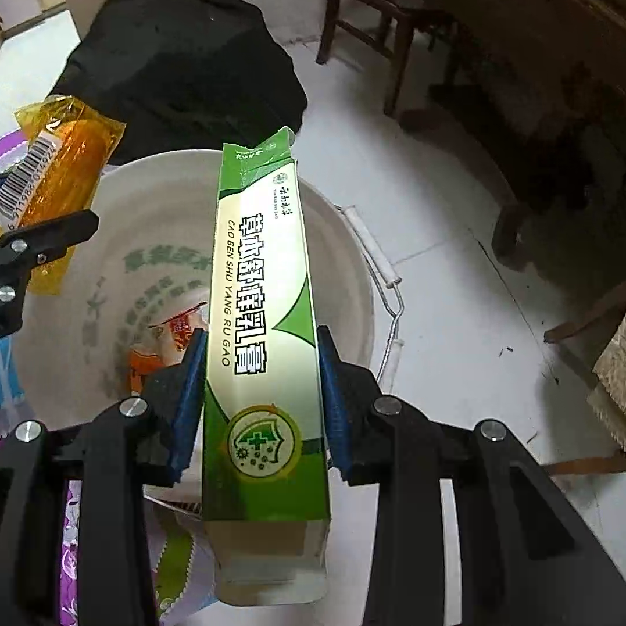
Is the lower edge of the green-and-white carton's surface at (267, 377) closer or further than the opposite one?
Closer

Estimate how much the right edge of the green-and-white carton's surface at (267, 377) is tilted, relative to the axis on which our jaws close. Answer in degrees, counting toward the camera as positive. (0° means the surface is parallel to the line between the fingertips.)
15

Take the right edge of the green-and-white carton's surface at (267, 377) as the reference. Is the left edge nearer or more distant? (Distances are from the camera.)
More distant

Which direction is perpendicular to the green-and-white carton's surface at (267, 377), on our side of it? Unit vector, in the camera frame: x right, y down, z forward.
(-0.13, -0.46, -0.88)

